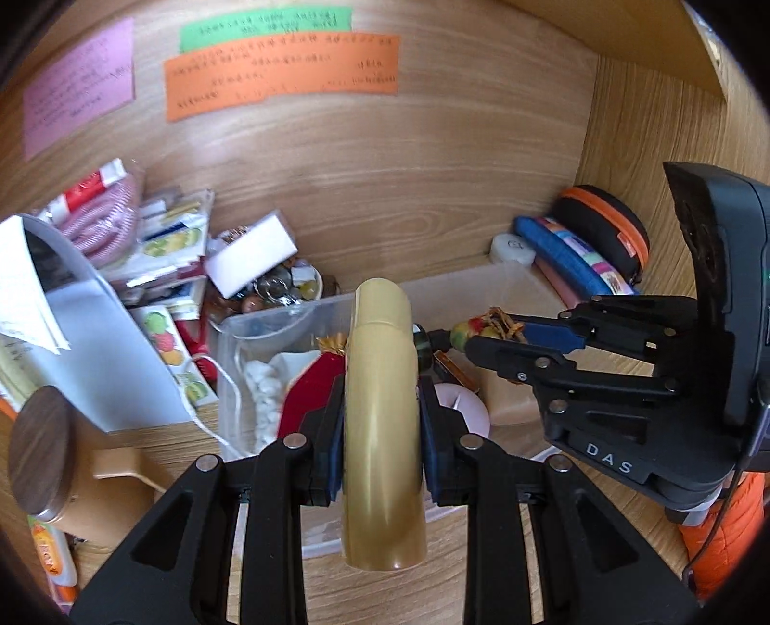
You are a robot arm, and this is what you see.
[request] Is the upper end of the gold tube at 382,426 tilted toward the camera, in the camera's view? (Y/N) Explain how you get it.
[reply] Ends: upper 379,278; lower 386,570
Axis, lower to upper (right, down, forward): x=-0.03, y=-0.84, z=0.55
Result: N
